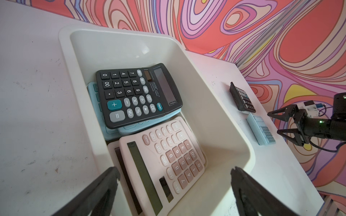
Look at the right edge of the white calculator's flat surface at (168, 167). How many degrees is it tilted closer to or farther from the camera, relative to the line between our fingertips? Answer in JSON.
{"direction": "farther", "degrees": 34}
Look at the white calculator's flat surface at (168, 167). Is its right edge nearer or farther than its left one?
farther
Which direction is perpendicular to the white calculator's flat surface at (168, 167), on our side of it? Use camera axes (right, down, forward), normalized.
x=0.55, y=-0.52, z=-0.65
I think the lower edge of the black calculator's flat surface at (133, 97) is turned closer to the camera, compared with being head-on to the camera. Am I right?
yes
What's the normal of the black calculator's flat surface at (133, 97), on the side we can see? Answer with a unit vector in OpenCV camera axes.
x=0.36, y=-0.50, z=-0.79
